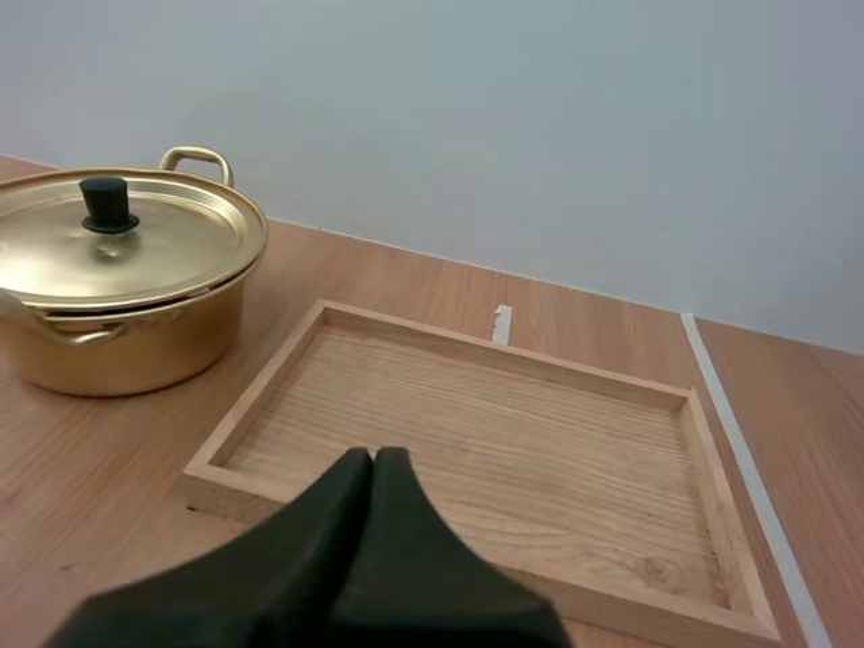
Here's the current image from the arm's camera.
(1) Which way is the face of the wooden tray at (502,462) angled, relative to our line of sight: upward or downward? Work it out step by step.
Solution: Normal (right, down, forward): (0.15, -0.81, -0.56)
Result: up
